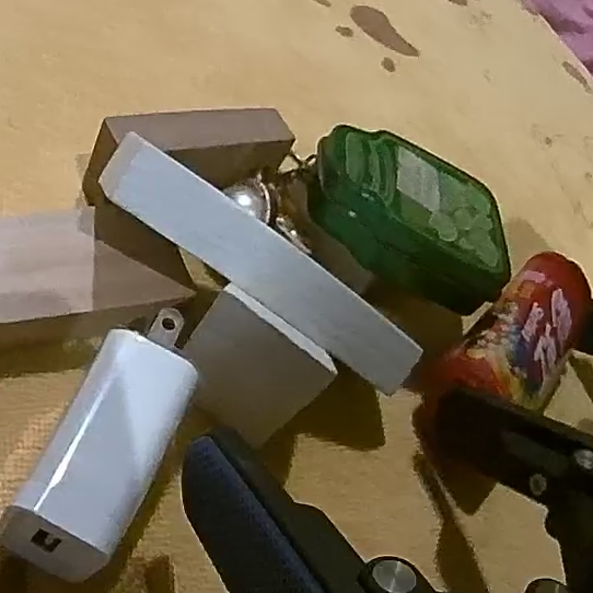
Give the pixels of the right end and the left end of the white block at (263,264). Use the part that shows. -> (407,376) and (111,158)
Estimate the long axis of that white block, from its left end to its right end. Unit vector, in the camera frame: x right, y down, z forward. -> x=0.73, y=0.51, z=0.46
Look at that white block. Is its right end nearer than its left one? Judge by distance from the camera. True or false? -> false
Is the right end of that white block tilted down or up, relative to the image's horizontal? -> down
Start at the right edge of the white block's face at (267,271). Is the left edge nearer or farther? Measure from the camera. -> nearer
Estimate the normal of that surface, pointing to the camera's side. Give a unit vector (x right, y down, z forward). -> x=0.34, y=0.31, z=-0.89
